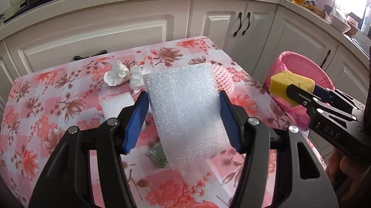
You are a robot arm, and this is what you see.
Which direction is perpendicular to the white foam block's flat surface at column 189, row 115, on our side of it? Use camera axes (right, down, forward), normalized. [0.21, 0.15, -0.97]
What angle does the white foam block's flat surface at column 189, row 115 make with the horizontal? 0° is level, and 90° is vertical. 44 deg
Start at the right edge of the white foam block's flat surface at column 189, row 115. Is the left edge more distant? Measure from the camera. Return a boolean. False
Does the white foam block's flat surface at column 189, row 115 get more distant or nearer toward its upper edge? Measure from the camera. Nearer
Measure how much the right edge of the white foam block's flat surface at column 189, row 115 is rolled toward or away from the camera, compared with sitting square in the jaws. 10 deg away from the camera
